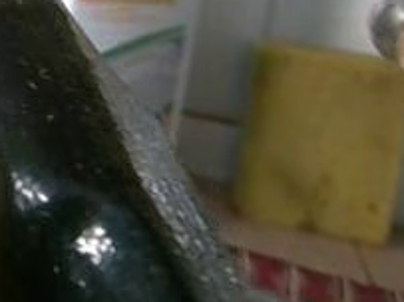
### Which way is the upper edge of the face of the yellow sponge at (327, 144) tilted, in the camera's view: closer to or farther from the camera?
closer to the camera

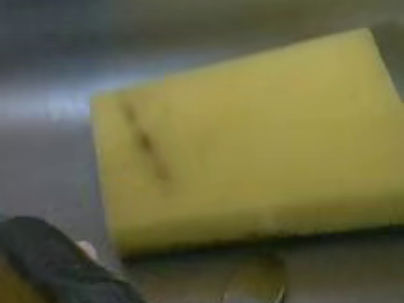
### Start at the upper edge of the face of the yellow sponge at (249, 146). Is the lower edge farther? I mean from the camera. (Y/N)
N

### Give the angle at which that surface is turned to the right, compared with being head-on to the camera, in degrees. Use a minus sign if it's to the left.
-2

